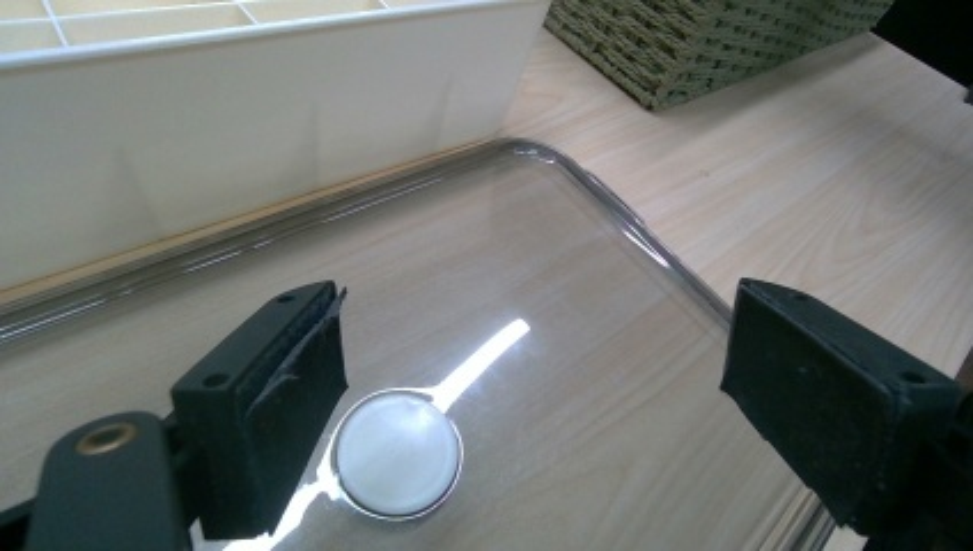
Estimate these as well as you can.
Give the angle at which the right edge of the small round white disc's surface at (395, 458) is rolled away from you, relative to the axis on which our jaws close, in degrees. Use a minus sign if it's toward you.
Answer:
14
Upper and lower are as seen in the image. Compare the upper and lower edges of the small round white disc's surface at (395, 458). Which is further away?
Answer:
upper
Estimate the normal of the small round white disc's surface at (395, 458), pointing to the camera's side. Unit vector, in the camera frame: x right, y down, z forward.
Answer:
[0.24, -0.57, -0.78]
